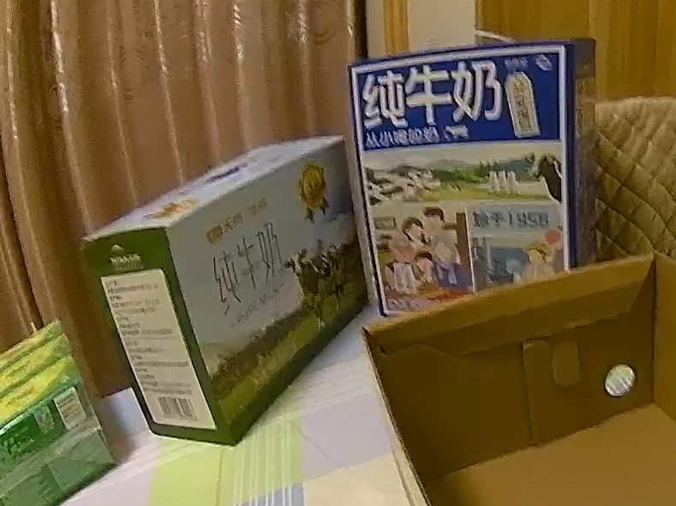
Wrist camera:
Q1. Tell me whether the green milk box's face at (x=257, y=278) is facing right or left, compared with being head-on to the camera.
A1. Right

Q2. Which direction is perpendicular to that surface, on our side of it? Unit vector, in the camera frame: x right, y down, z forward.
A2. x=0.83, y=-0.01, z=-0.56

